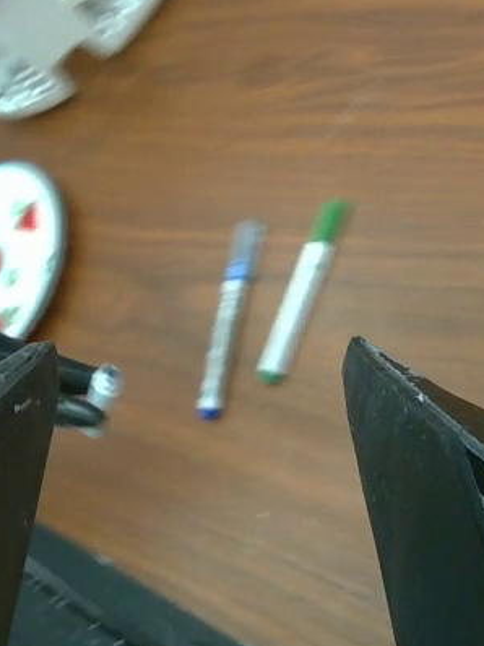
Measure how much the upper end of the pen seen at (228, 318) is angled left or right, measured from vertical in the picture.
13° right
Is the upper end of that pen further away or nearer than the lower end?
Further away
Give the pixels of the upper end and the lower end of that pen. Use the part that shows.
(250, 220) and (205, 418)
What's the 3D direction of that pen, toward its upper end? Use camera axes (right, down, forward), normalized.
[0.22, -0.96, 0.17]
